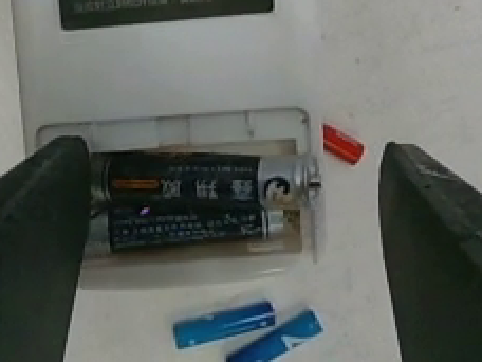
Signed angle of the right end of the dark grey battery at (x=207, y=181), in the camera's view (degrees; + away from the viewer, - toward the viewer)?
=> 5
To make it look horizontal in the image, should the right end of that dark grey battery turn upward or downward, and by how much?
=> Turn it 3 degrees up.
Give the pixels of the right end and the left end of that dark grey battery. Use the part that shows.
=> (x=320, y=187) and (x=92, y=175)
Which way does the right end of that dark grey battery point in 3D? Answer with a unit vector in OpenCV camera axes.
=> [0.99, 0.05, 0.12]
